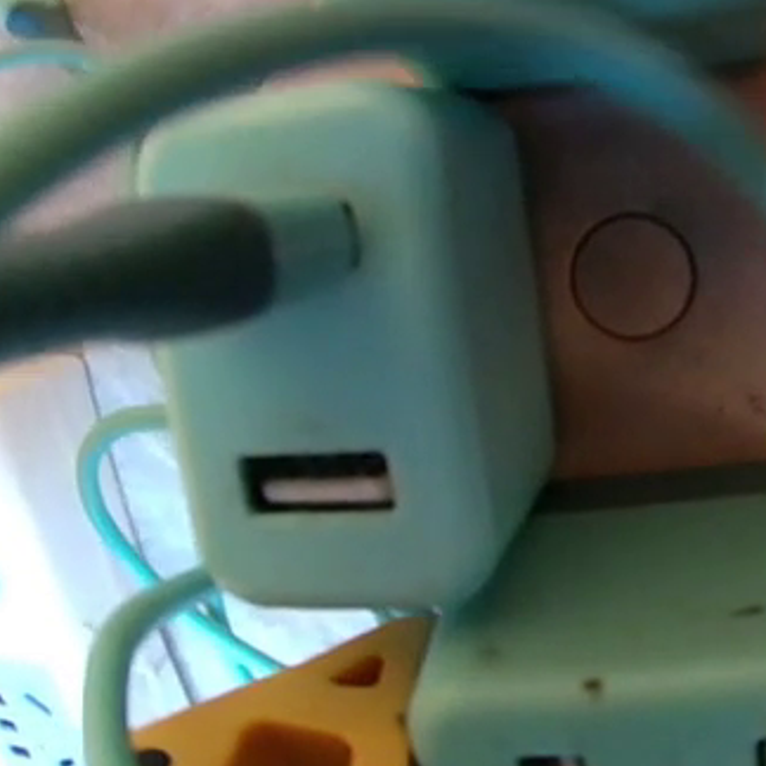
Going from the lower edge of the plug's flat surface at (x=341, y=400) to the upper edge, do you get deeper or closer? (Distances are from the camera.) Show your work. Normal (right, down, forward): [-0.23, 0.14, -0.96]
Result: closer
